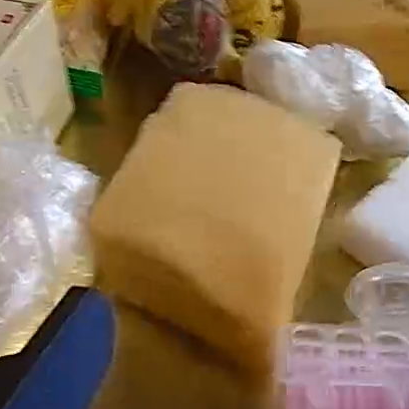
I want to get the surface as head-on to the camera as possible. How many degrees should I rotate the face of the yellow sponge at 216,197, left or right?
Turn it 7 degrees left
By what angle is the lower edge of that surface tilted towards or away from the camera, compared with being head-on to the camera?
38 degrees towards
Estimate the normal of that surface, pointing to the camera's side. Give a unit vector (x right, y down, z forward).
(0.08, -0.60, -0.80)
